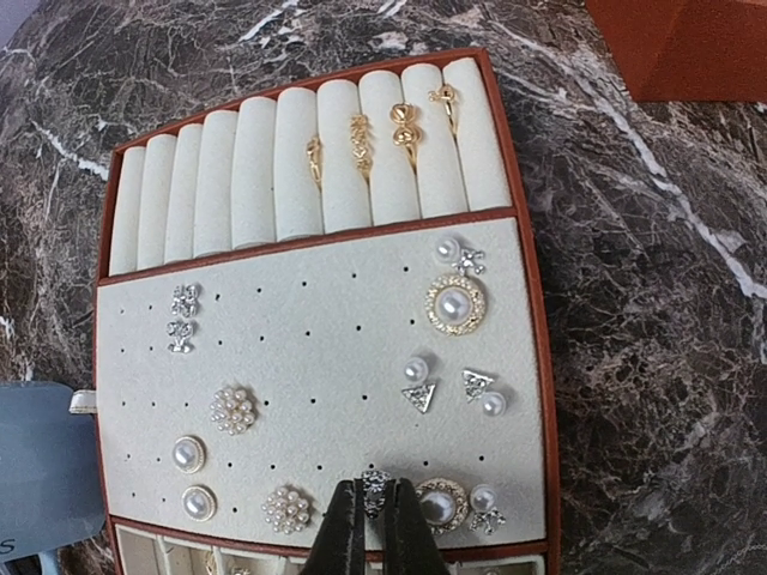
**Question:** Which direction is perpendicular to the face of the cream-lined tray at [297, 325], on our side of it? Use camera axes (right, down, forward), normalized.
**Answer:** x=-0.19, y=-0.21, z=-0.96

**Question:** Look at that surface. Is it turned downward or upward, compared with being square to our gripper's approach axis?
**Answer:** Up

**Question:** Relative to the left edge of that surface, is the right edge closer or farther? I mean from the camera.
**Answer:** Closer

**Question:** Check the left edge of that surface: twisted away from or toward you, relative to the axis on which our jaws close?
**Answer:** Away

